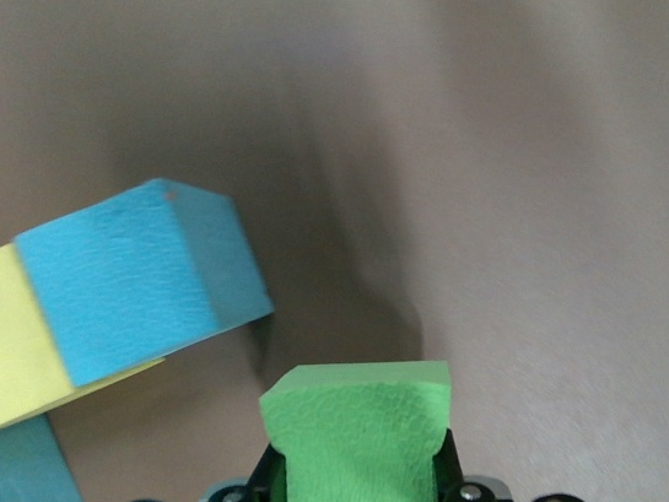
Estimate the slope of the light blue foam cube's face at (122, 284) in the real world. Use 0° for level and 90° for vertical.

2 deg.

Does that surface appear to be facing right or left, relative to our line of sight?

Left.

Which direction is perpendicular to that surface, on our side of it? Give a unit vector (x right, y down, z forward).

[-0.17, -0.07, -0.98]

